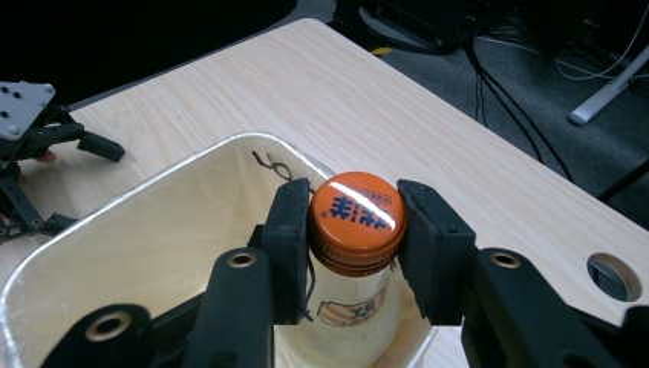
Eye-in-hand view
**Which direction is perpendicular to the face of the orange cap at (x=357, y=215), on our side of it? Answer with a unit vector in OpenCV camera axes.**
(0.05, -0.67, -0.74)

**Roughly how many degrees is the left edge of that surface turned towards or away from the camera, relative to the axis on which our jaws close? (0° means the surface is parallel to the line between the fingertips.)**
2 degrees towards

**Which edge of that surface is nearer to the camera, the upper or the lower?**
lower

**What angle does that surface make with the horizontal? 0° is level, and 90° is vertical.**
7 degrees

